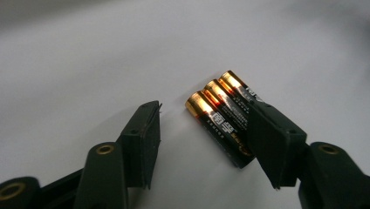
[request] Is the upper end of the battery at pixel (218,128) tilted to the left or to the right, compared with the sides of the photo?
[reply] left
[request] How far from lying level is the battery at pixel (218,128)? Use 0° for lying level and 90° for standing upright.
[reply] 1°
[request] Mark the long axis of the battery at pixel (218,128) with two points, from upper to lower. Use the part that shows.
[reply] (192,94) and (246,164)
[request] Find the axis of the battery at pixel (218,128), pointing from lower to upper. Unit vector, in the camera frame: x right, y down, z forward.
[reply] (-0.57, -0.76, 0.30)
